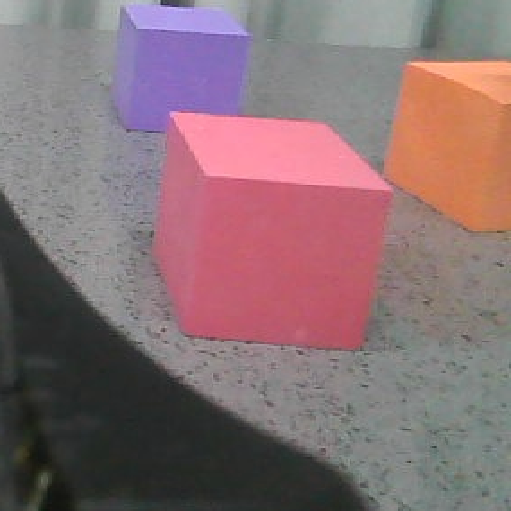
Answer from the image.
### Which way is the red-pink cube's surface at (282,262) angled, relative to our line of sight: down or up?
Down

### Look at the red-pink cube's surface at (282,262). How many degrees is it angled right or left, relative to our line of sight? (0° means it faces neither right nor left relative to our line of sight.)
16° right

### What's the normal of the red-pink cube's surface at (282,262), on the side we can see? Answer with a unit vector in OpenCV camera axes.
[0.22, 0.48, -0.85]

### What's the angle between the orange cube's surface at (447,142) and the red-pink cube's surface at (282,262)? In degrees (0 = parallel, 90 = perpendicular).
73°

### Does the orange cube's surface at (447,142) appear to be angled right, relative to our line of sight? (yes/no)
No

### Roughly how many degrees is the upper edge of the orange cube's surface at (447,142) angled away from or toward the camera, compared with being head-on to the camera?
6° toward

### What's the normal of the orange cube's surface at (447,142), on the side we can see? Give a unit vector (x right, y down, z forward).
[-0.85, 0.10, -0.52]

